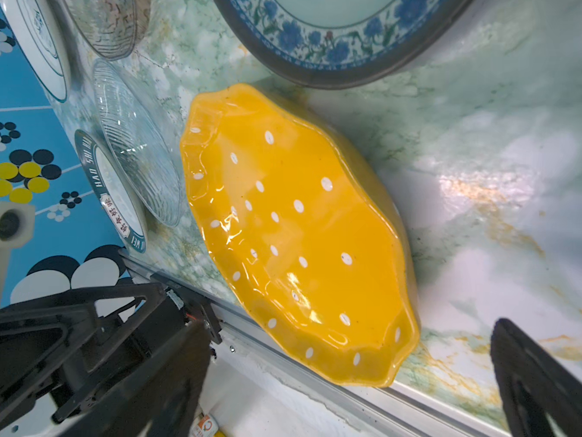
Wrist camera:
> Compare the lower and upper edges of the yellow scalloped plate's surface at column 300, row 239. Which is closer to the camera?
The upper edge
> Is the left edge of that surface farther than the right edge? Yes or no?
Yes
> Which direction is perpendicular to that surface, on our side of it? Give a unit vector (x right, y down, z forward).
(-0.69, 0.49, -0.53)
